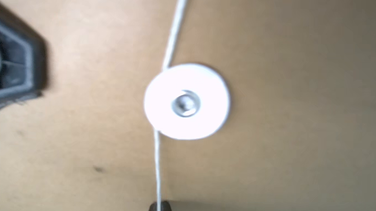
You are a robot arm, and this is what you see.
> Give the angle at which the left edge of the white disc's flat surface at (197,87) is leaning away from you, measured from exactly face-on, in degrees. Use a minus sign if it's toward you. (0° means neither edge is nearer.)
-6
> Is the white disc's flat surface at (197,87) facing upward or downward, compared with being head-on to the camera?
down
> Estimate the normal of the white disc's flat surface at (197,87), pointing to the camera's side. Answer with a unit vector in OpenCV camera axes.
[0.05, 0.39, -0.92]
